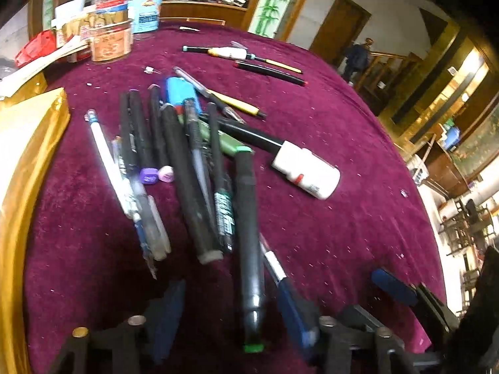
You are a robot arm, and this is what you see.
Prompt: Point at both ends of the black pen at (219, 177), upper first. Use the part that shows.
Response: (210, 102) and (229, 252)

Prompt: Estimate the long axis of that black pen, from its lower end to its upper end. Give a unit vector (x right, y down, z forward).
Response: x=-0.16, y=-0.86, z=0.48

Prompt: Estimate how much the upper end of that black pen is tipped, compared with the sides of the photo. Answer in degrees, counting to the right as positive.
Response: -7

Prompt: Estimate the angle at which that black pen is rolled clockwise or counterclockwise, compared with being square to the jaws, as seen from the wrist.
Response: Counterclockwise by 9 deg.

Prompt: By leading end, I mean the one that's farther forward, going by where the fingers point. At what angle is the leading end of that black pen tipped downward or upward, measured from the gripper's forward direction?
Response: Upward by 56 deg.

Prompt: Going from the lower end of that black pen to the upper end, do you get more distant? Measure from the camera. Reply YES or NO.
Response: YES

